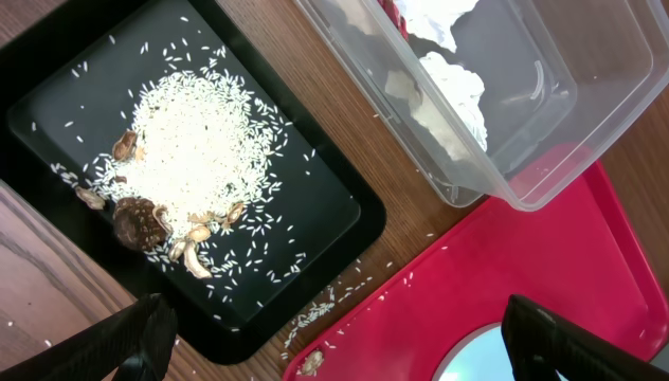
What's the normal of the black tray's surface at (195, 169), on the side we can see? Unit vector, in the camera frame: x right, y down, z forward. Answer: x=0.21, y=0.10, z=-0.97
